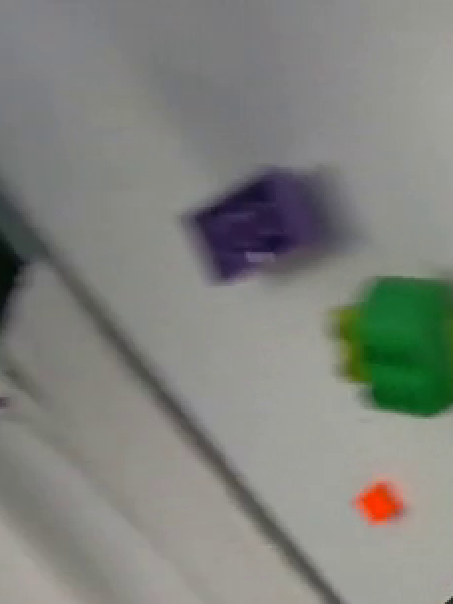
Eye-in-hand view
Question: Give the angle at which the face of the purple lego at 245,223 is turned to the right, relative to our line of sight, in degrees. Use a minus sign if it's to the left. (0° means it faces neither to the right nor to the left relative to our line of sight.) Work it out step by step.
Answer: Normal (right, down, forward): [-0.78, 0.26, -0.58]
Result: -51

